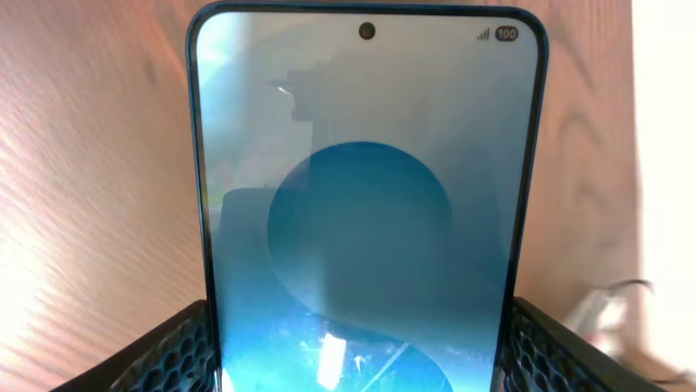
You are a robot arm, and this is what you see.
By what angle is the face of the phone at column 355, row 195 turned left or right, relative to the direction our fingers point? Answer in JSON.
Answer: {"direction": "left", "degrees": 1}
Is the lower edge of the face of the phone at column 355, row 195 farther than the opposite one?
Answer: yes
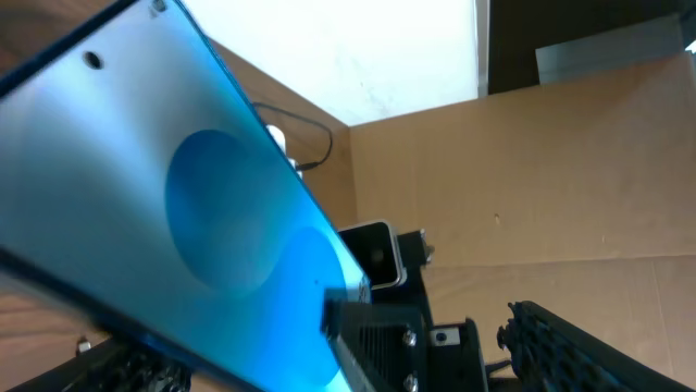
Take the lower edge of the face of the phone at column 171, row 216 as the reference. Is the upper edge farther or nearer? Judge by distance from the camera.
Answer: farther
